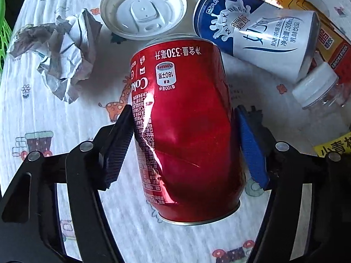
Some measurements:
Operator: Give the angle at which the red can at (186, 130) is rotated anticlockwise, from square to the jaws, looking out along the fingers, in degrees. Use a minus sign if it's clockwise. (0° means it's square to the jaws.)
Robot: 12
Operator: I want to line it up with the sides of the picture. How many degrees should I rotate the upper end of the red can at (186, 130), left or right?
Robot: turn it right by 10 degrees
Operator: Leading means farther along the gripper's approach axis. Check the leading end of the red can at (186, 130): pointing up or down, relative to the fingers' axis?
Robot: up
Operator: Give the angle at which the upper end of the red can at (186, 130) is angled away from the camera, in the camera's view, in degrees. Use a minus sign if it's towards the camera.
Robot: -1
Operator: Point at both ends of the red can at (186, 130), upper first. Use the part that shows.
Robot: (171, 34) and (204, 223)
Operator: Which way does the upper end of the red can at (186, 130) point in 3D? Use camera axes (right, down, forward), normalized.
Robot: [-0.16, -0.99, -0.01]
